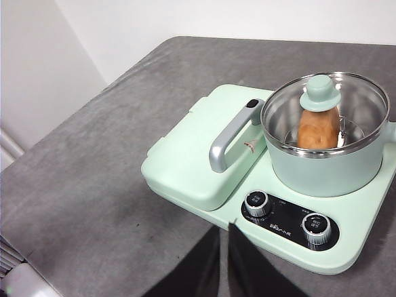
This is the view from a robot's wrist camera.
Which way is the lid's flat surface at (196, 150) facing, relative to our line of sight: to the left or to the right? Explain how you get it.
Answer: Normal (right, down, forward): x=-0.33, y=-0.68, z=-0.65
Result: To the left.
